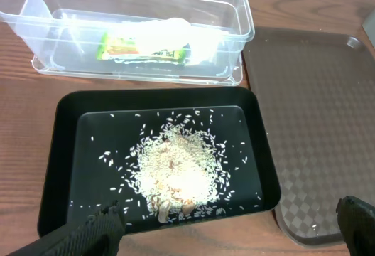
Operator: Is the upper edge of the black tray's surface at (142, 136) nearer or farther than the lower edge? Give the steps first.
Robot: Normal (right, down, forward): [0.05, -0.45, -0.89]
Result: Farther
